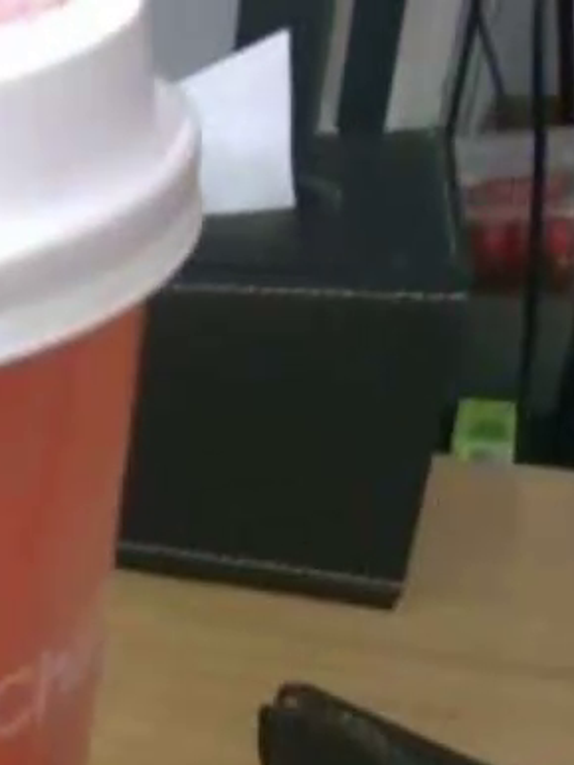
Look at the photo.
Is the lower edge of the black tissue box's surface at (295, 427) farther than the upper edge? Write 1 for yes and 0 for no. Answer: 1
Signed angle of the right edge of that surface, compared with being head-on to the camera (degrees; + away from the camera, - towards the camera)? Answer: 2
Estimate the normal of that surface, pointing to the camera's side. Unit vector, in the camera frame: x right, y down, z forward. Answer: [0.03, 0.39, -0.92]
